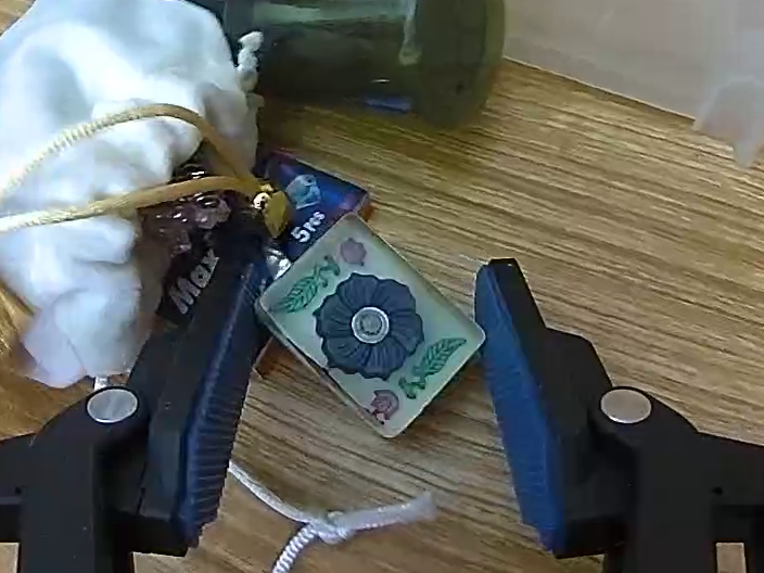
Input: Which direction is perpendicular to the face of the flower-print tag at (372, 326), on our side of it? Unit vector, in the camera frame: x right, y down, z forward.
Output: (0.00, -0.18, -0.98)
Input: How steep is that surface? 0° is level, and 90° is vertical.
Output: 14°
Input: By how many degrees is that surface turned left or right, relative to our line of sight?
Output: Left by 1°
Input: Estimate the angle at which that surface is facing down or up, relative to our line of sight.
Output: Up by 7°
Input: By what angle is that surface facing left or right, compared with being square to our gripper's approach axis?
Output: Left by 3°
